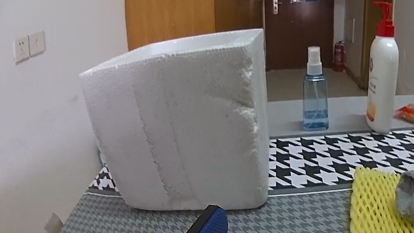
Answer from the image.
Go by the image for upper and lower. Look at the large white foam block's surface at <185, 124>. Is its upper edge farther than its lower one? no
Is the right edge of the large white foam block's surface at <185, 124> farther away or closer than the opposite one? closer
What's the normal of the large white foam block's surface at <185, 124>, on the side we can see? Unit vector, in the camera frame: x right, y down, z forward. [-0.23, 0.40, -0.89]
